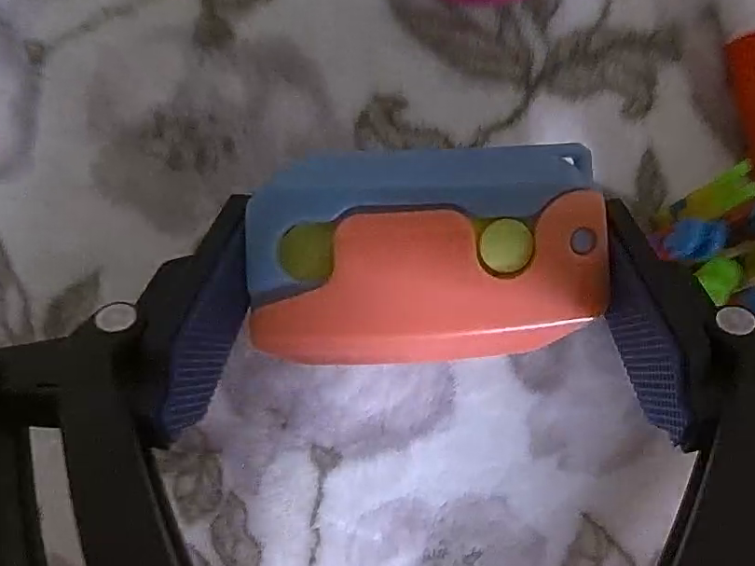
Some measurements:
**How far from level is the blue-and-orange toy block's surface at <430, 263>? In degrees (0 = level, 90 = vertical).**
5°

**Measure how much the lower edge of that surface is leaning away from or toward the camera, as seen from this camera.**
away from the camera by 4°

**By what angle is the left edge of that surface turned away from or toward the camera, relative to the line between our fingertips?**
0°

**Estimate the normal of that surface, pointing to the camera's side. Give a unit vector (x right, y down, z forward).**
(-0.06, 0.10, -0.99)

